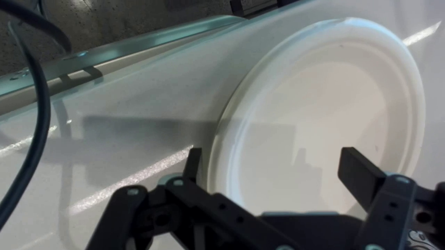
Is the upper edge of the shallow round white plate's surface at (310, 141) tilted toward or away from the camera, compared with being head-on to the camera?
Toward.
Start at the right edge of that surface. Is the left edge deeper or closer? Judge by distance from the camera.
Closer.
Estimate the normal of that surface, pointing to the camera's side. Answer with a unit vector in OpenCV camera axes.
(0.37, 0.26, -0.89)
